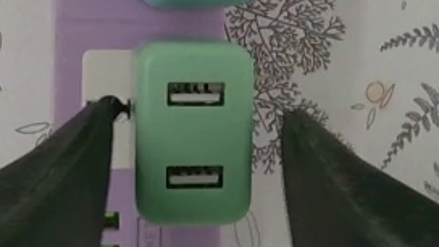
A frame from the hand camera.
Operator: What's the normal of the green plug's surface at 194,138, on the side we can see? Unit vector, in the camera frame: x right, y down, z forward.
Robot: (0.18, 0.14, -0.97)
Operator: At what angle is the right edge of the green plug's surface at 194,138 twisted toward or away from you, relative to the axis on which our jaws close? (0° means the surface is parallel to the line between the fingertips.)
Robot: 9° away from me
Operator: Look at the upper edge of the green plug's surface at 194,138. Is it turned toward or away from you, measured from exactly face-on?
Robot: toward me
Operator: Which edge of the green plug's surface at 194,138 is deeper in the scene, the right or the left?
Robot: the right edge
